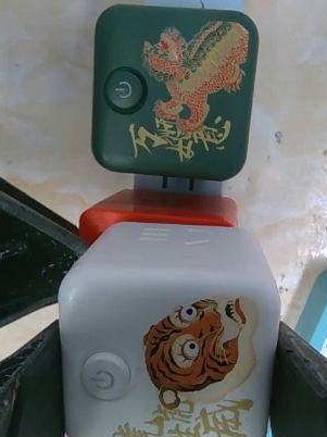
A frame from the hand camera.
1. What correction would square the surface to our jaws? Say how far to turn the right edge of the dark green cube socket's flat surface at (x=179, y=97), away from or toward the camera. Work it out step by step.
Normal (right, down, forward): x=-0.12, y=0.15, z=-0.98
Line between the fingertips: x=1.00, y=0.00, z=-0.03
Result: turn it 5 degrees away from the camera
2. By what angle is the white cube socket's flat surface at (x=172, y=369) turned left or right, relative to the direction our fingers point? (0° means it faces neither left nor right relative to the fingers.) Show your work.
Normal (right, down, forward): x=-0.06, y=0.15, z=-0.99
Fingers: x=0.03, y=-0.70, z=0.72
Result: 2 degrees left
